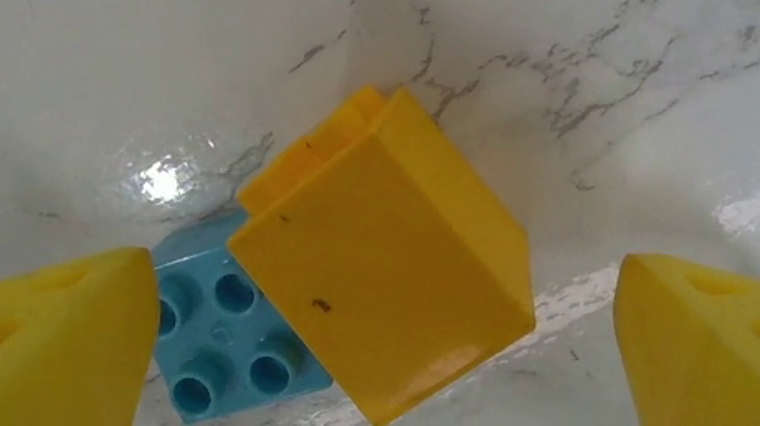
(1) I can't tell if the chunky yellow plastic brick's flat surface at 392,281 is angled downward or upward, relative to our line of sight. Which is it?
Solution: Down
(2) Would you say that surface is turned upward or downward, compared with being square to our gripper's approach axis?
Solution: Up
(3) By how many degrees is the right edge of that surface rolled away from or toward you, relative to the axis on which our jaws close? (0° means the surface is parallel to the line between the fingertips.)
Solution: 8 degrees toward
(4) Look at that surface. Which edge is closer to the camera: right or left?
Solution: Right
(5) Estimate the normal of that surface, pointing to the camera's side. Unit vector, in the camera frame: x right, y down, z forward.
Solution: [-0.15, 0.40, -0.90]
